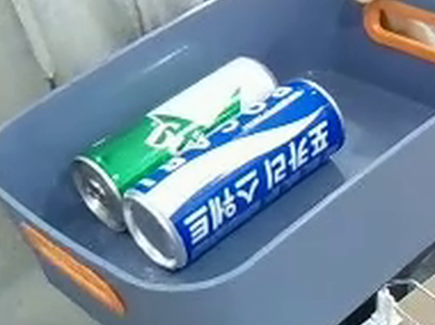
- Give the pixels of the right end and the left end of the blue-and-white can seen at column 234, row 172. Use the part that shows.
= column 331, row 100 and column 139, row 246
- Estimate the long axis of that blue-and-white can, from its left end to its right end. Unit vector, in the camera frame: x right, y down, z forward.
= (0.69, -0.53, 0.49)
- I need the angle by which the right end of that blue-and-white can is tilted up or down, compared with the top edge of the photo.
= 37 degrees up.
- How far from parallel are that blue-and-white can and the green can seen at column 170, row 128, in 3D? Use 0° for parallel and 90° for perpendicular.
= 4 degrees.
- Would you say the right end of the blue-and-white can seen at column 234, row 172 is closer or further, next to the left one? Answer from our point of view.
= Further.
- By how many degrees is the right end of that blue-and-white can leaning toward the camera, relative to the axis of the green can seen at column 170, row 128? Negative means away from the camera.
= -3
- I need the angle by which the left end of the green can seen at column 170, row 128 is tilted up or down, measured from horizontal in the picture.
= 34 degrees down.
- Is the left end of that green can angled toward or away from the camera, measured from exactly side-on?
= Toward the camera.
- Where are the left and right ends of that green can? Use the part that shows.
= column 77, row 193 and column 265, row 66
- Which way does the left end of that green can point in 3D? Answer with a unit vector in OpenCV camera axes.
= (-0.73, 0.53, -0.43)
